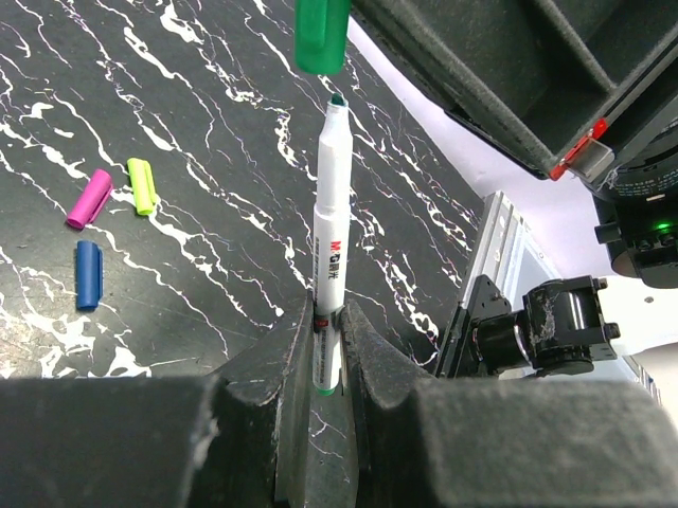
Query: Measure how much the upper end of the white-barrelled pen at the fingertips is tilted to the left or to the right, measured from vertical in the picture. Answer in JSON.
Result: {"direction": "right", "degrees": 3}
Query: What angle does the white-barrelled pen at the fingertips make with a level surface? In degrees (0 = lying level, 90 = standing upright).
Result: 49°.
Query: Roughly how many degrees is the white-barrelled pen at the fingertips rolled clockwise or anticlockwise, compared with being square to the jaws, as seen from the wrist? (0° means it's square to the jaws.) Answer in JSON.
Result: {"direction": "clockwise", "degrees": 2}
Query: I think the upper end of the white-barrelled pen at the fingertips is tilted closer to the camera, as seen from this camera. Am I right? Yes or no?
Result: Yes.
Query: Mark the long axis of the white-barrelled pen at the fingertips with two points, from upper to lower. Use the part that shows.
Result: (337,94) and (324,394)
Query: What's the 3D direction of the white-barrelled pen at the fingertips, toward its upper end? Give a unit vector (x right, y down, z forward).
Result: [0.05, -0.74, -0.67]
